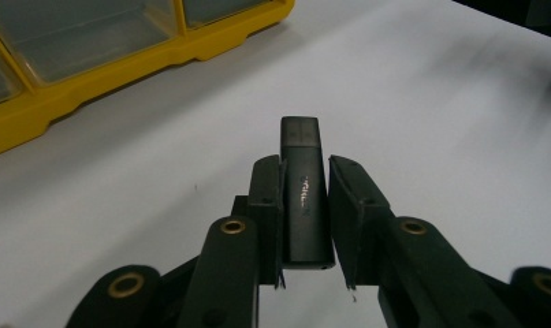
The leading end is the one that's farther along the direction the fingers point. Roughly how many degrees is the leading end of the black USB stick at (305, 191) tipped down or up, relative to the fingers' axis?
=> 48 degrees up
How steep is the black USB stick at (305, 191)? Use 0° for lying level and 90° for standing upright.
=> 12 degrees
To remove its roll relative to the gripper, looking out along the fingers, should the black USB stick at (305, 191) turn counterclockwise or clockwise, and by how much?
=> turn it 1 degree clockwise
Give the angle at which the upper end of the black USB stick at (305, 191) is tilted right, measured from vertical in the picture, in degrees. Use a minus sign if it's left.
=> -3
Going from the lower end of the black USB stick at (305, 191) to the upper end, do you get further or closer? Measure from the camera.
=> further
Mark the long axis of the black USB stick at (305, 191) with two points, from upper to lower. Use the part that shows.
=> (301, 116) and (310, 269)
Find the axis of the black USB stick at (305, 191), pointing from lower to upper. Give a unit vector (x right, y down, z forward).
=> x=-0.01, y=-0.91, z=0.42
